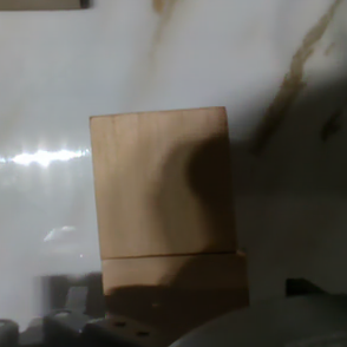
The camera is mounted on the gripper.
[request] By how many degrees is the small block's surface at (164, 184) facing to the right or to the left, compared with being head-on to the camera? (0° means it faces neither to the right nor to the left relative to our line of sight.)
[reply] 5 degrees right.
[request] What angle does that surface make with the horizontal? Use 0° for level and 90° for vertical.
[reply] 1 degree.
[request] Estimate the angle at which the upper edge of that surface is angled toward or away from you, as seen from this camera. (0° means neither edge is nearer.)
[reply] 2 degrees toward.
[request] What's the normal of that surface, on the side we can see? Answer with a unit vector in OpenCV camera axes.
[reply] x=0.10, y=0.01, z=-0.99
